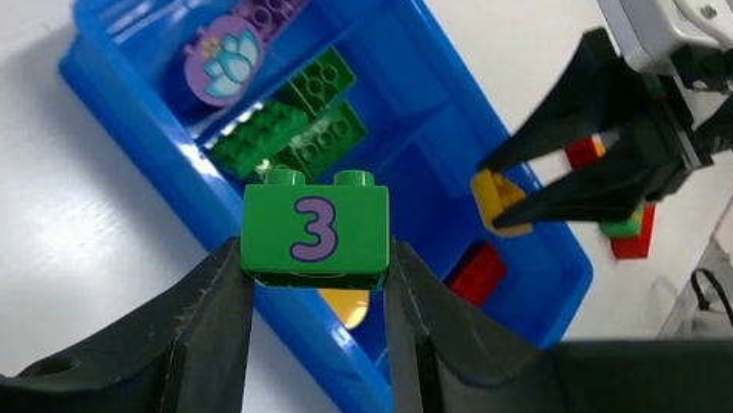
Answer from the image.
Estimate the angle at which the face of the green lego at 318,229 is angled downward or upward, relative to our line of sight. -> 10 degrees up
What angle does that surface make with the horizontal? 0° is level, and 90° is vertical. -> 34 degrees
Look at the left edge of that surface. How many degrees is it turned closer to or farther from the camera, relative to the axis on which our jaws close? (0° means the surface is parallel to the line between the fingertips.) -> 2 degrees farther
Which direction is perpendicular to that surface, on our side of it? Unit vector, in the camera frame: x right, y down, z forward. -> x=0.01, y=-0.22, z=-0.98
